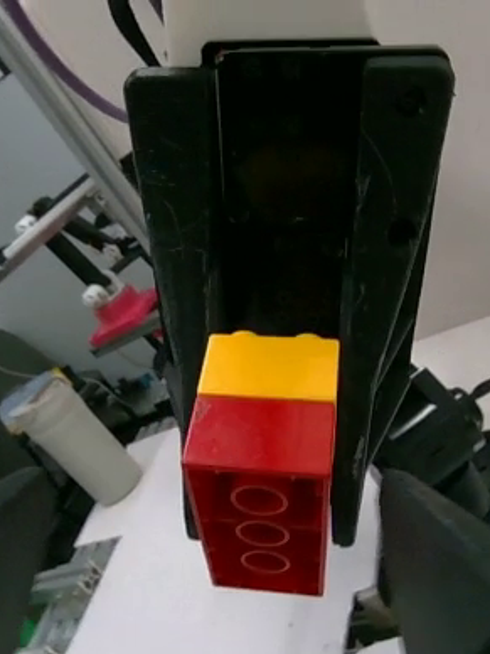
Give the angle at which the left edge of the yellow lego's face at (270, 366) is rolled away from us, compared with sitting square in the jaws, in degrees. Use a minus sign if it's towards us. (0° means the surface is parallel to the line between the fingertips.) 3
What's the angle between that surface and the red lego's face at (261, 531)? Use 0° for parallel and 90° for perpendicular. 82 degrees
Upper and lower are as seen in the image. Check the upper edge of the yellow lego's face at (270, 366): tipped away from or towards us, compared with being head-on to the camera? away from us
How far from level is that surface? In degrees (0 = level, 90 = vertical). 36 degrees
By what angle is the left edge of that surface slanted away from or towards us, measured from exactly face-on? away from us by 1 degree
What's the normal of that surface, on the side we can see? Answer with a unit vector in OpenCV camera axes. x=-0.04, y=-0.69, z=-0.73
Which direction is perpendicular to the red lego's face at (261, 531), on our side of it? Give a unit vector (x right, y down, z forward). x=-0.10, y=0.63, z=-0.77
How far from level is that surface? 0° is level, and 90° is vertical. 81 degrees
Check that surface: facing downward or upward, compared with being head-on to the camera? downward
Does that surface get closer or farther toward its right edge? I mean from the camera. closer
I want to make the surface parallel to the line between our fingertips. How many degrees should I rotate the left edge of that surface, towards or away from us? turn it towards us by 6 degrees
